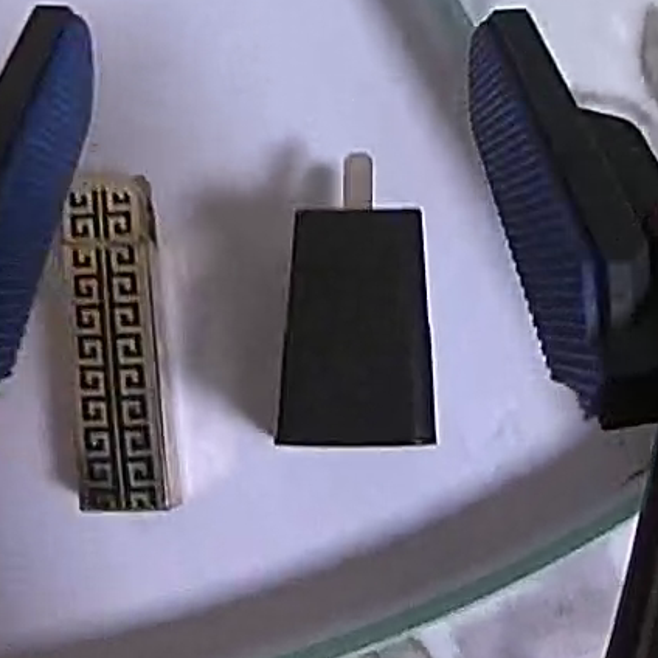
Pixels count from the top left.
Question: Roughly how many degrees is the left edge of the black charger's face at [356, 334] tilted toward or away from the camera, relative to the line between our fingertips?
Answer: away by 4°

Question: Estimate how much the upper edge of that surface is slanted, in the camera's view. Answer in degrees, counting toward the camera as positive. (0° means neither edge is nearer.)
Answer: -8

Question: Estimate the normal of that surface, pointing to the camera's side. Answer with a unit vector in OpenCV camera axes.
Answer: [-0.02, -0.14, -0.99]

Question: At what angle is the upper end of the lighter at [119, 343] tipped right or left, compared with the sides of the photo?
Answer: left by 5°

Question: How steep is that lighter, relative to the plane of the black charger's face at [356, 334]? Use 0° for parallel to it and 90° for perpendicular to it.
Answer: 4°

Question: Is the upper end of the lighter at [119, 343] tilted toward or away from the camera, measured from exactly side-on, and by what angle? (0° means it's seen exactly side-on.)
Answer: away by 5°

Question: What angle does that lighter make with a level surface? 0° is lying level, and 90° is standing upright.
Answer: 0°

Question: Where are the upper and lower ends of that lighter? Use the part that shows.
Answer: [108, 173] and [135, 511]

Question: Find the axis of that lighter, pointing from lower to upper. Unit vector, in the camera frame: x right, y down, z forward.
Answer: [-0.13, -0.99, 0.08]

